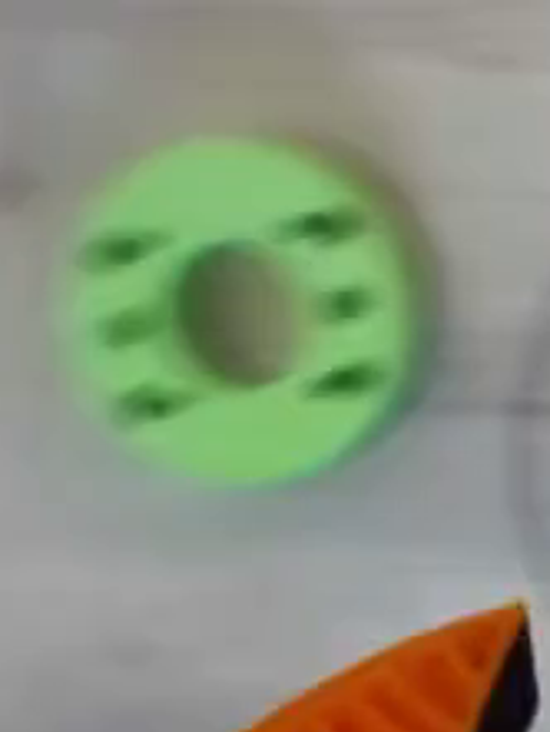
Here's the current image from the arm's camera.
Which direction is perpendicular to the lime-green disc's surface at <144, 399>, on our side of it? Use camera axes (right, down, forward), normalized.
(-0.36, 0.11, -0.93)

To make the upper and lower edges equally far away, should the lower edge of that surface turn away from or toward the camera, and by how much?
Turn it 9° toward the camera

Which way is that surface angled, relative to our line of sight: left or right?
Left

